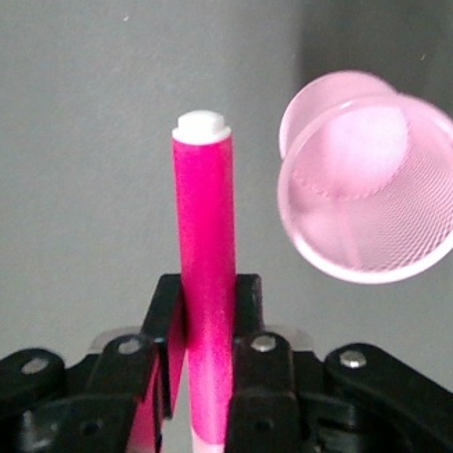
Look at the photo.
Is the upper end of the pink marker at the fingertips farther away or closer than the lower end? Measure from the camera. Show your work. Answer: Ends: upper (204,111); lower (212,452)
Axis, lower to upper (right, down, forward): (-0.02, -0.94, -0.35)
Result: Closer
